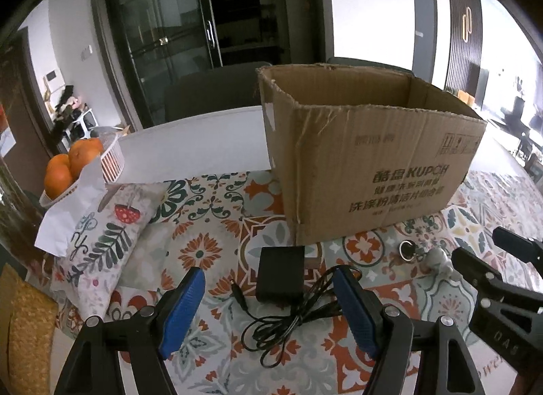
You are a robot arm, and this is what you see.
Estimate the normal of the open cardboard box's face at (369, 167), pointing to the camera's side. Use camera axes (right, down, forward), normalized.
x=0.17, y=0.71, z=-0.68
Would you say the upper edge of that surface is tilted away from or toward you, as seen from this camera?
Toward me.
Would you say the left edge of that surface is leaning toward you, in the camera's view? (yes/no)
Yes.
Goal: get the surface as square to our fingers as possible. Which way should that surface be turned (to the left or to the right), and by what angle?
Turn it 11 degrees to the left.
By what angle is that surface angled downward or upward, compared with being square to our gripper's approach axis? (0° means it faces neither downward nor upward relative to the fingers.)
36 degrees downward.
